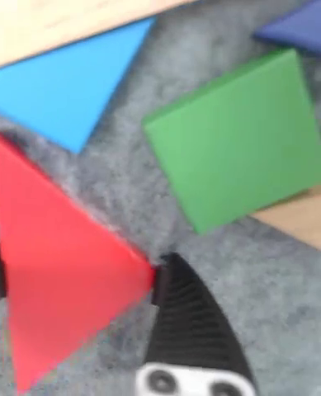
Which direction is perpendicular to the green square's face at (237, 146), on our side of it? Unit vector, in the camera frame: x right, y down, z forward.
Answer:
[0.23, 0.48, -0.85]
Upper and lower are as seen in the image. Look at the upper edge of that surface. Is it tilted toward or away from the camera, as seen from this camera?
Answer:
toward
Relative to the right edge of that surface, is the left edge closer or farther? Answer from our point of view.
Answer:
closer
